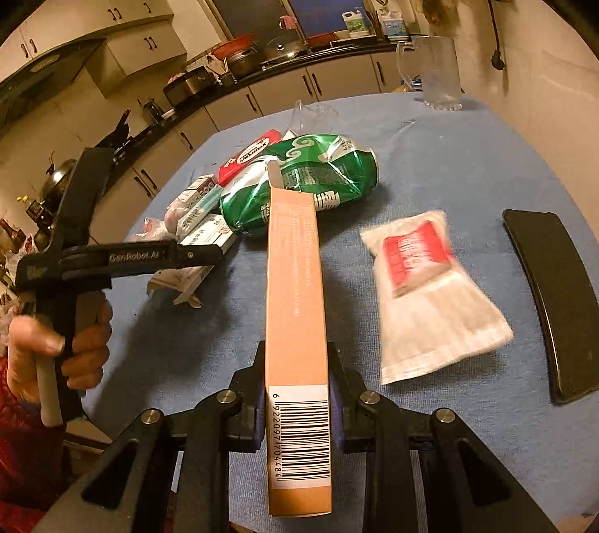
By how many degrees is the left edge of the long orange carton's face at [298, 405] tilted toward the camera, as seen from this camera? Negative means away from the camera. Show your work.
Normal (right, down, forward): (0.14, -0.55, -0.82)
Result: 8
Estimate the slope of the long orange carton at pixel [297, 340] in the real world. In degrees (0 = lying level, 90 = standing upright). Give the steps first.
Ends: lower [303, 516]; upper [291, 160]
Axis, upper to lower (right, down, forward): (0.04, 0.84, -0.54)
Up: (-0.31, -0.61, -0.73)
Result: 7 degrees
